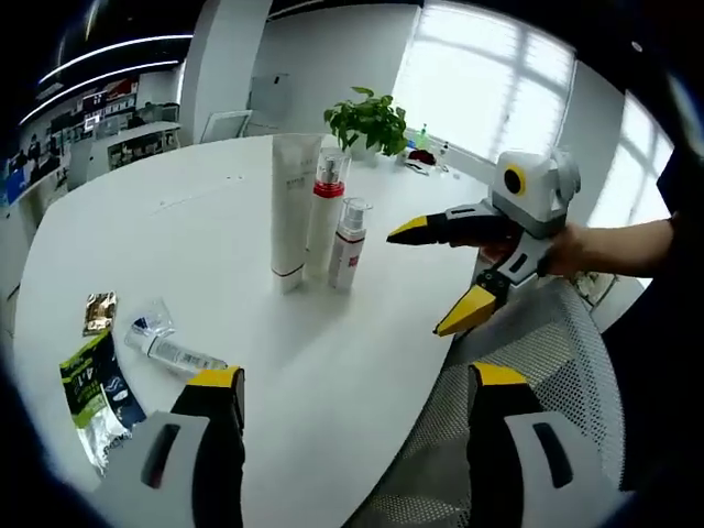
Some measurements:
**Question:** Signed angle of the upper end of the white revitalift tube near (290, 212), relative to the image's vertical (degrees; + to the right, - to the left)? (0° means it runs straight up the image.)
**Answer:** 3

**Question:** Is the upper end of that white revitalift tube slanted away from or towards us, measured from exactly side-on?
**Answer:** towards

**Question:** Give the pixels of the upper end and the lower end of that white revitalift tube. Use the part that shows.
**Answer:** (297, 134) and (289, 292)

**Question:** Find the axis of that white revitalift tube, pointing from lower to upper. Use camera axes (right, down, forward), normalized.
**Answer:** (0.17, -0.78, -0.60)

